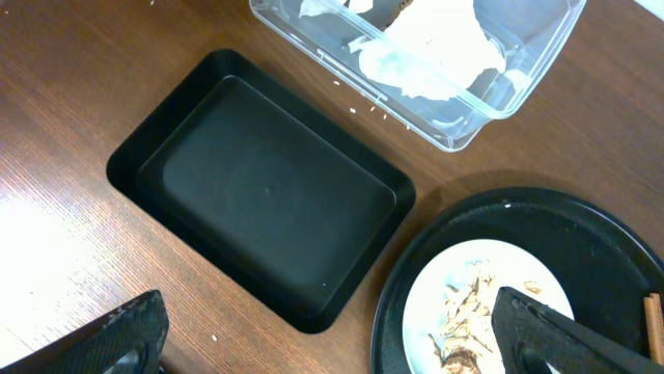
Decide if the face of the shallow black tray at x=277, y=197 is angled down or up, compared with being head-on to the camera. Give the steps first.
Normal (right, down, forward): [0.08, -0.21, -0.97]
Result: up
